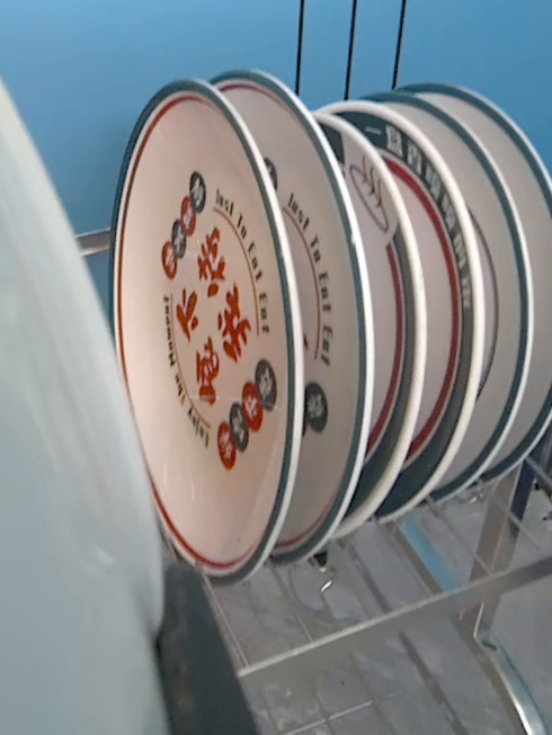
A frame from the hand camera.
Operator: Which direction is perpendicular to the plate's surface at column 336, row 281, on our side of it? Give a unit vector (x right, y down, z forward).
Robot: (-0.85, 0.11, -0.52)
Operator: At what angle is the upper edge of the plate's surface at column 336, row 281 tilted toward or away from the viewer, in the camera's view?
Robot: 7° toward the viewer.
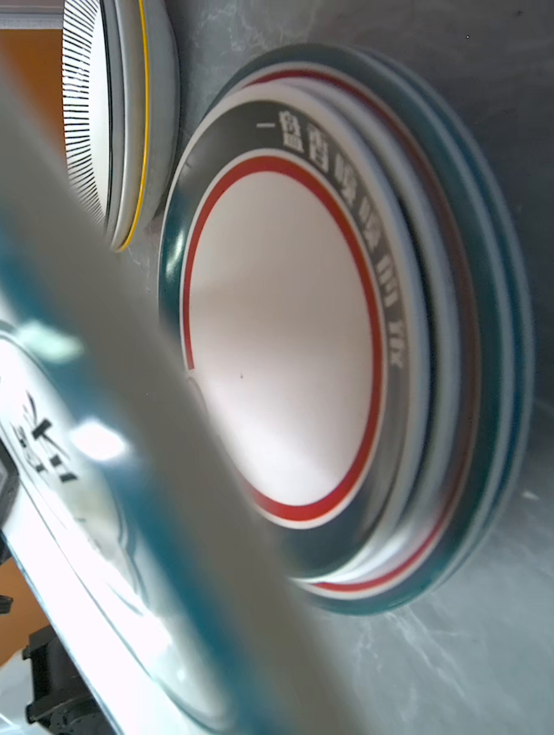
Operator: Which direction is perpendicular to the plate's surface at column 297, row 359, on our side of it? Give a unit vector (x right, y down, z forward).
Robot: (-0.84, 0.10, -0.53)
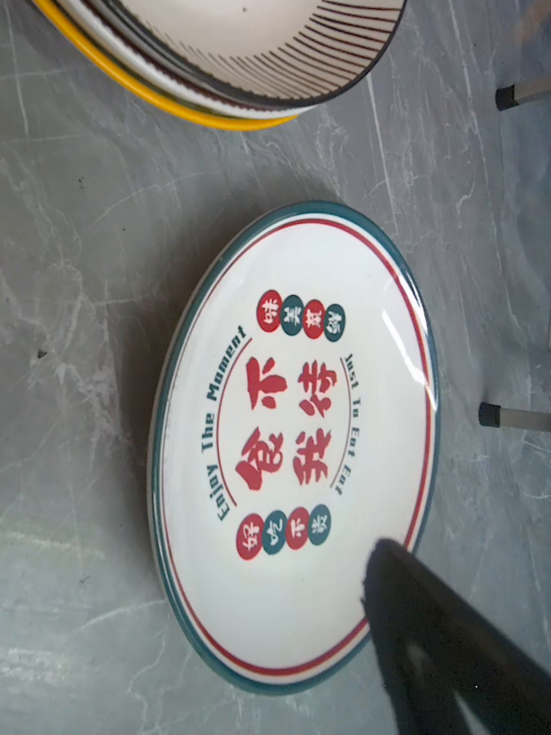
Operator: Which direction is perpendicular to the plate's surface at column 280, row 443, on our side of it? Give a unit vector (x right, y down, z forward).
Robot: (0.75, 0.09, -0.66)
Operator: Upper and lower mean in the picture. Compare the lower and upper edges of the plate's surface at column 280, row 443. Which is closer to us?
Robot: The upper edge.
